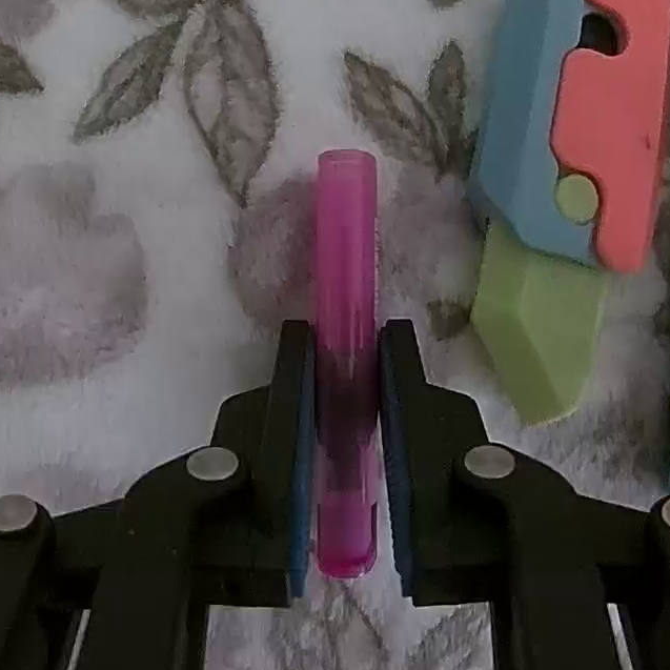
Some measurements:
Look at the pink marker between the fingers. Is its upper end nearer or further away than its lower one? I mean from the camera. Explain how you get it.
Ends: upper (345, 150); lower (345, 577)
Axis, lower to upper (right, down, forward): x=0.00, y=-0.99, z=-0.12
Result: Nearer

